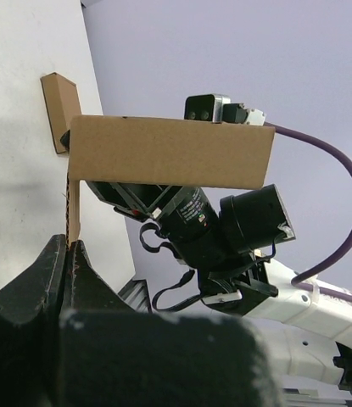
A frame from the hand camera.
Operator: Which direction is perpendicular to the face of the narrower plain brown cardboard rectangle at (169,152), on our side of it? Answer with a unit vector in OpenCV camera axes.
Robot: x=0.16, y=0.16, z=-0.97
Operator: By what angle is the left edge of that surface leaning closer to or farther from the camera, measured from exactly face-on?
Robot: 8 deg closer to the camera
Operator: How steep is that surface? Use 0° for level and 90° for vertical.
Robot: 74 deg
